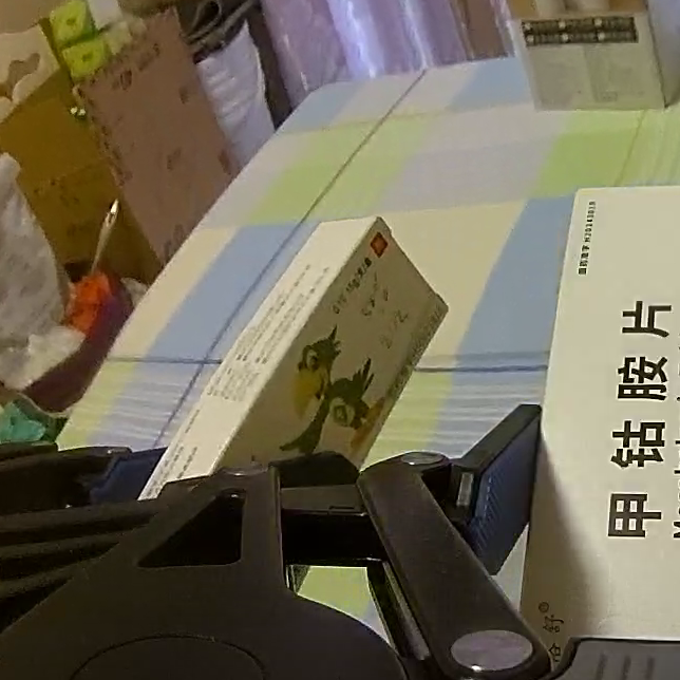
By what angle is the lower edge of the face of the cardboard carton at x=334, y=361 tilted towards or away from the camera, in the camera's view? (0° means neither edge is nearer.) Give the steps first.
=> Normal (right, down, forward): [0.65, 0.03, -0.76]
Result: Away by 4 deg
